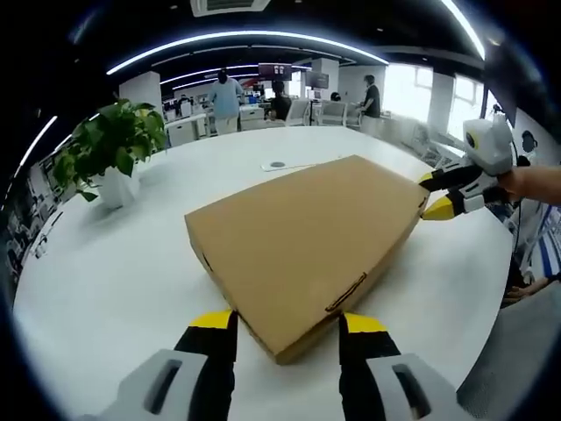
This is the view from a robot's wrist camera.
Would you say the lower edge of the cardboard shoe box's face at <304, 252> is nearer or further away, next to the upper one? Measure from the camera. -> nearer
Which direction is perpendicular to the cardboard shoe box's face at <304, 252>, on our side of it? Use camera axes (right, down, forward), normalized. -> x=-0.01, y=-0.80, z=-0.60
